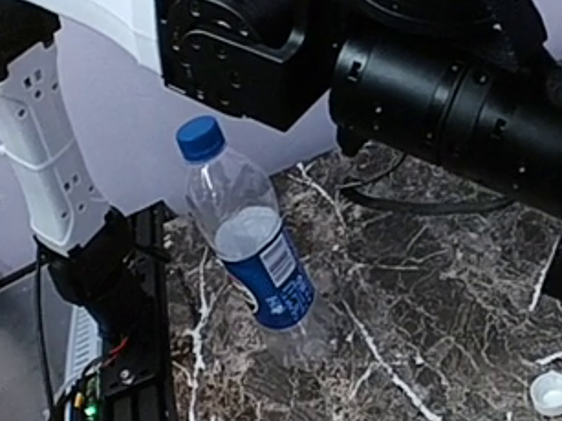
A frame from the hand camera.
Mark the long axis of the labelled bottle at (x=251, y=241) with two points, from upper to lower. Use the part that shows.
(x=193, y=119) and (x=315, y=361)
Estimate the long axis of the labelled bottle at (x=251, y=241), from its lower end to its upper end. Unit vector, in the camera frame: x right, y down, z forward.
x=-0.37, y=-0.79, z=-0.49
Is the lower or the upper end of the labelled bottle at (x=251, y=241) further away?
the lower end
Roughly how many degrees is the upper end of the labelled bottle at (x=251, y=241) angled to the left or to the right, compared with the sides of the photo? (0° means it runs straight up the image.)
27 degrees to the left
